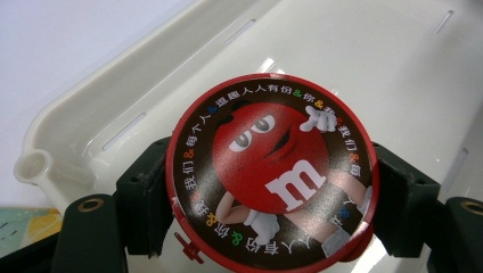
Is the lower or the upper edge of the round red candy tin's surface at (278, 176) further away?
upper

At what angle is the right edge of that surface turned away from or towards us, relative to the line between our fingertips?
away by 2 degrees

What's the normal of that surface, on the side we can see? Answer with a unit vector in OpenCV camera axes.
[0.03, -0.40, -0.92]

